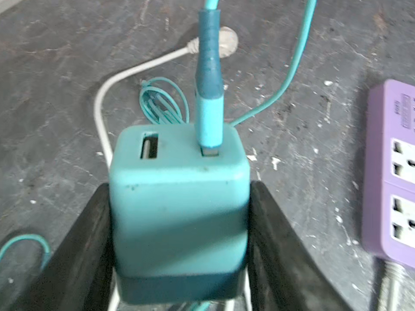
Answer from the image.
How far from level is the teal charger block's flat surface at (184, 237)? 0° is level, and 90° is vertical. 39 deg
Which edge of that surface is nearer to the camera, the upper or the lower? the upper edge
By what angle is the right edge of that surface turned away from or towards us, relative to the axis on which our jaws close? away from us by 1 deg
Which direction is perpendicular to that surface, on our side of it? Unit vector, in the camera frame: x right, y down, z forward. (0.11, 0.52, -0.85)
